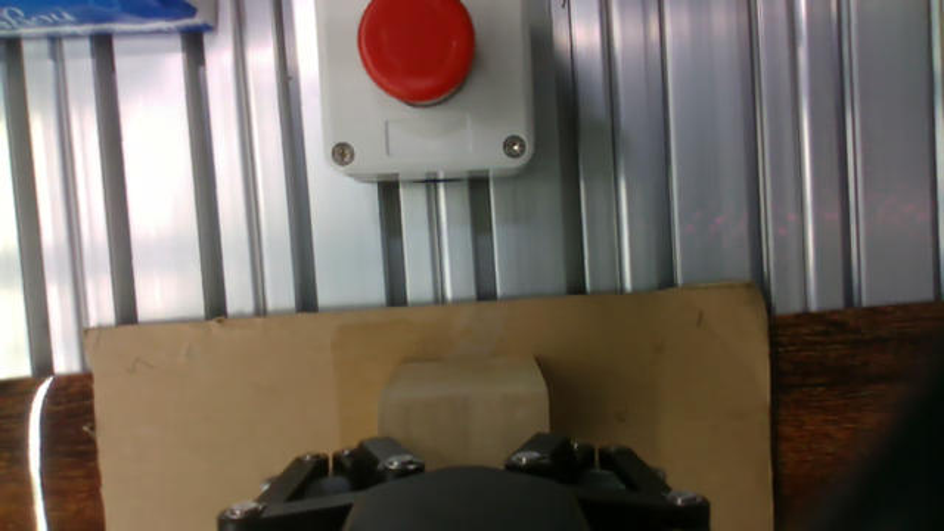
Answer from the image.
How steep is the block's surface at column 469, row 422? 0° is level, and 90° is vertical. 6°.
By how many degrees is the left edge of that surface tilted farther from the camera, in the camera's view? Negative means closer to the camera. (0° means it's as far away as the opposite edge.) 5
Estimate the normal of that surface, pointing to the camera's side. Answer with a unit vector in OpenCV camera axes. x=-0.09, y=-0.04, z=-1.00
